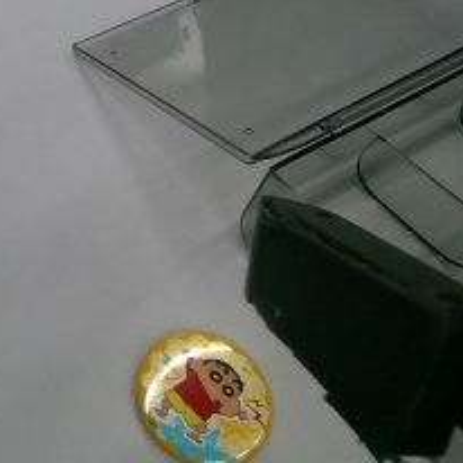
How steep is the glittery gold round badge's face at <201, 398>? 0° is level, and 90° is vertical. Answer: 2°
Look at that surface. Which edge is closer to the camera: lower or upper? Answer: Lower
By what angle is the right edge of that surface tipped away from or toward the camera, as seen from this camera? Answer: 14° away
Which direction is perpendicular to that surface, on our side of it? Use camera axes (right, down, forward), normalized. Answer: x=0.28, y=-0.44, z=-0.85
